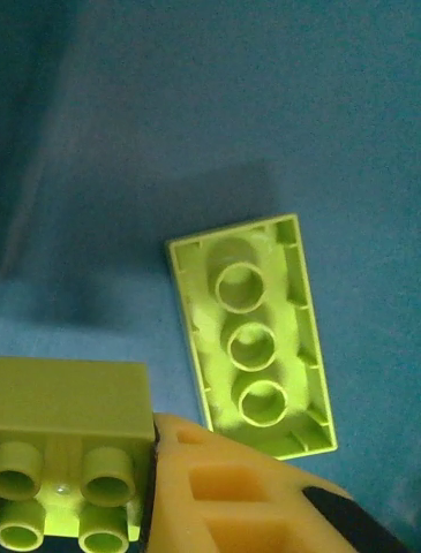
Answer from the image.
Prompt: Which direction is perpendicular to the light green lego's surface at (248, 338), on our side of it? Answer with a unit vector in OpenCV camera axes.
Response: (0.26, 0.17, -0.95)

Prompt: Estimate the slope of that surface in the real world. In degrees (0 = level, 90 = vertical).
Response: 2°

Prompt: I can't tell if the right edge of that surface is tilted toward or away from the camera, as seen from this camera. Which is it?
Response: away

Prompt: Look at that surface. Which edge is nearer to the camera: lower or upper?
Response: upper

